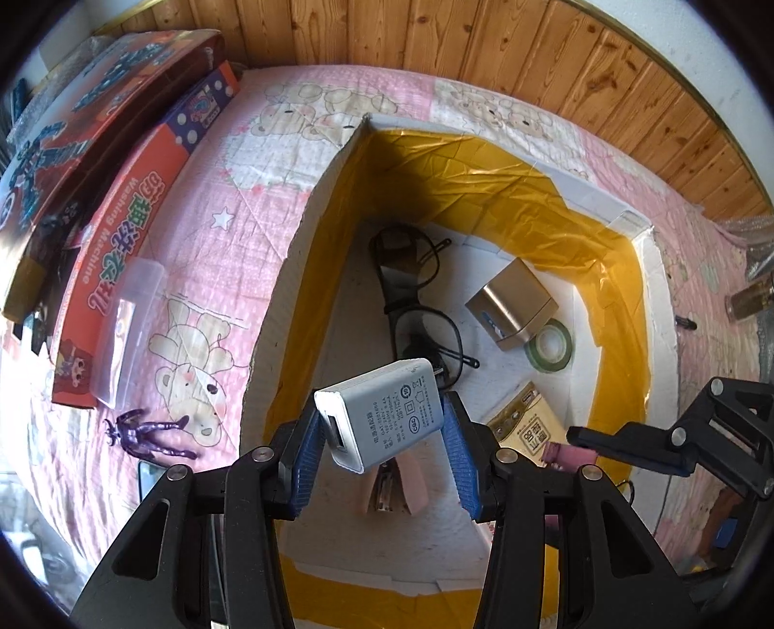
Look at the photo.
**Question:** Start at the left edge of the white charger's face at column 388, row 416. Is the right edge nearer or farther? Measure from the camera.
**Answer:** farther

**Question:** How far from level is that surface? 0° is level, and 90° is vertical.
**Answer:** 32°

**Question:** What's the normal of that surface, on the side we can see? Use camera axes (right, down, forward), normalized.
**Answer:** x=0.59, y=-0.22, z=-0.78

